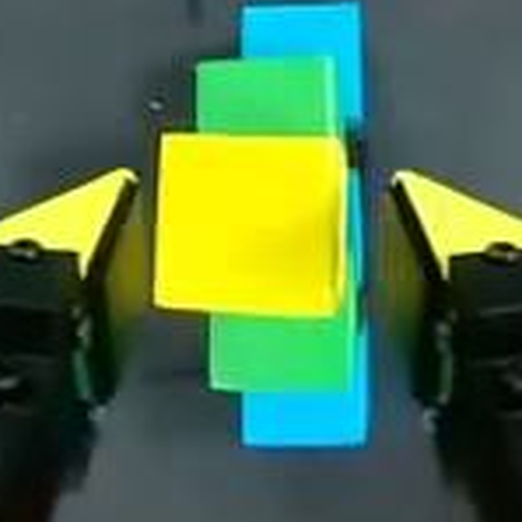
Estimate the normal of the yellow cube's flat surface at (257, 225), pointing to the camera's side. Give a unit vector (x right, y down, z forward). [-0.11, 0.16, -0.98]
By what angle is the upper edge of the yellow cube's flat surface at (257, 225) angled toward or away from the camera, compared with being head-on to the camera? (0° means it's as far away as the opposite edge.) Toward the camera by 6 deg
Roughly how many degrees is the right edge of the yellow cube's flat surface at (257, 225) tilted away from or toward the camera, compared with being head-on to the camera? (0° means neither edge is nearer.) Toward the camera by 7 deg
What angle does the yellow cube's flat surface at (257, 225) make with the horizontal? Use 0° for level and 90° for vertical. 6 deg
